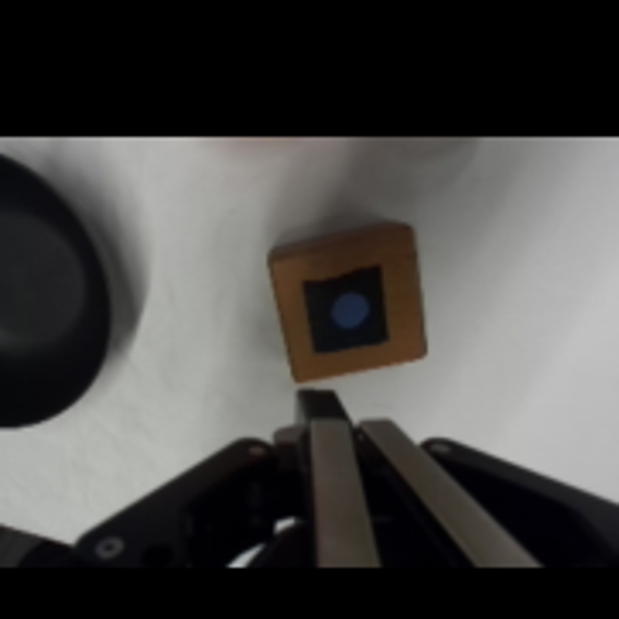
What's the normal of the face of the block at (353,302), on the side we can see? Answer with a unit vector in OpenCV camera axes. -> [0.03, 0.18, -0.98]
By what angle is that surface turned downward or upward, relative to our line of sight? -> 9 degrees down
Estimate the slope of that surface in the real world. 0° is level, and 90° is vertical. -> 5 degrees
